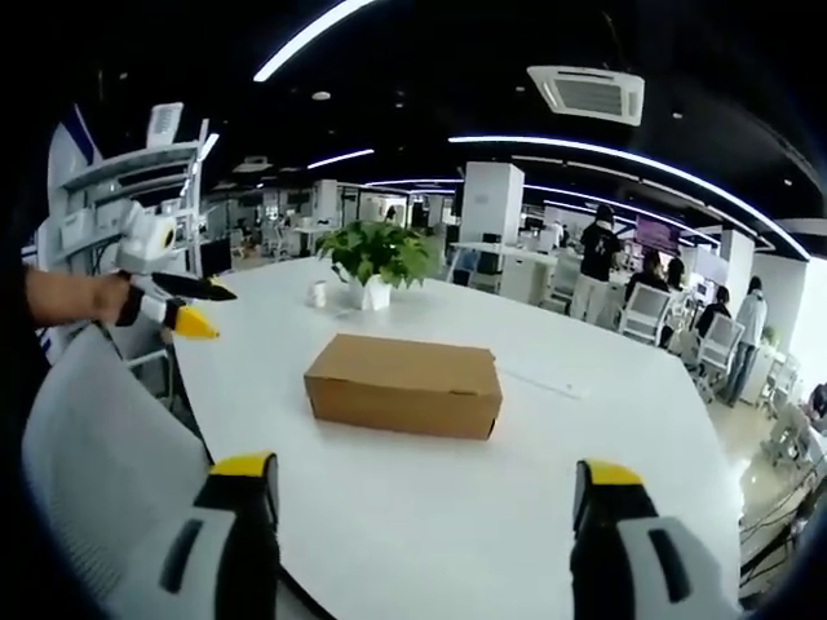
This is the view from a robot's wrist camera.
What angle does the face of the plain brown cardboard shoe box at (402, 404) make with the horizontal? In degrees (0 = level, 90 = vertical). 89 deg
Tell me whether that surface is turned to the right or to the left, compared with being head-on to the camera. left
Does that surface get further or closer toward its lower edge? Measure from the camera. further
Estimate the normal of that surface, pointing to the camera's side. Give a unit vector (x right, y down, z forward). [-0.11, 0.34, -0.93]
